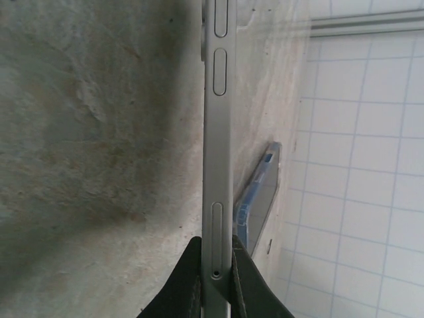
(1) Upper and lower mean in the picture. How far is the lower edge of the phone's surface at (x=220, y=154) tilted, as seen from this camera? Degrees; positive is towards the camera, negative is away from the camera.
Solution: 1
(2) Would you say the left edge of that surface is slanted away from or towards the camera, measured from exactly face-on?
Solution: Towards
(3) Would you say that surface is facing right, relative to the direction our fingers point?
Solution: Yes
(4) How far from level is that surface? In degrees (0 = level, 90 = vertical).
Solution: 58 degrees
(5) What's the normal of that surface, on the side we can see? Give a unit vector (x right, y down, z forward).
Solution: x=0.13, y=-0.01, z=-0.99
